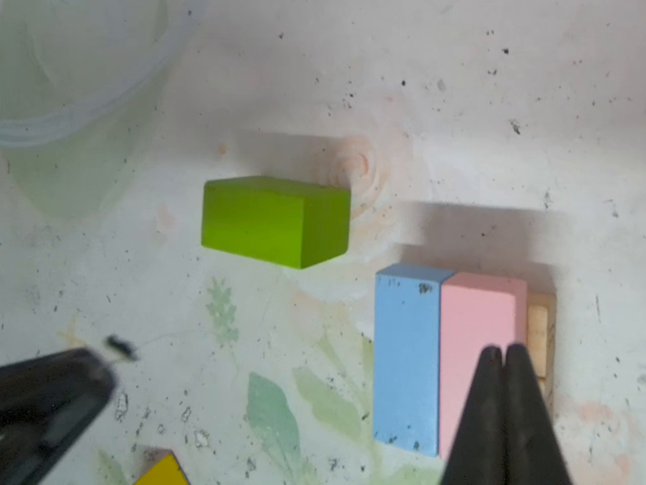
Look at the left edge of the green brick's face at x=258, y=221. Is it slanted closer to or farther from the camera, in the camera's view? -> farther from the camera
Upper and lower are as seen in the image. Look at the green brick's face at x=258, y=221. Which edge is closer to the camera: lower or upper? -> the upper edge
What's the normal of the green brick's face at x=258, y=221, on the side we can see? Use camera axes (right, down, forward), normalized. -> [-0.67, 0.18, -0.72]
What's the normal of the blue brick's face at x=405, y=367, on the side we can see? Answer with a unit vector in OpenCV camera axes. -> [-0.67, 0.17, -0.73]
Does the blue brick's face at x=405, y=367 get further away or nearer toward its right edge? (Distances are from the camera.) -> nearer
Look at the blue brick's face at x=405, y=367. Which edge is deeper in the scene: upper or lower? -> the lower edge
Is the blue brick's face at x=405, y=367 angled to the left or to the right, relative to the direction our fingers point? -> to the left
